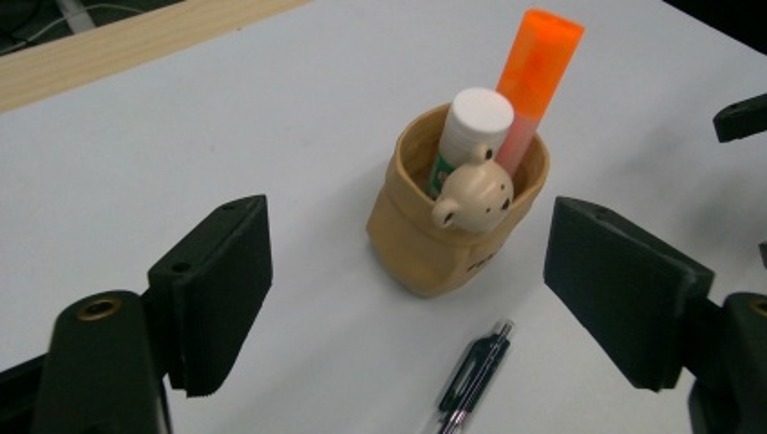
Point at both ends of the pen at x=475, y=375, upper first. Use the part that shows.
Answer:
x=509, y=320 and x=438, y=432
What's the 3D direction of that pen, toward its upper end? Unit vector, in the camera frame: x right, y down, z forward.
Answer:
x=0.62, y=-0.66, z=0.43
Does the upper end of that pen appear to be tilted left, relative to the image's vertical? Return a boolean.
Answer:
False
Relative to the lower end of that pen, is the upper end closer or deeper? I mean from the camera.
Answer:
Deeper.
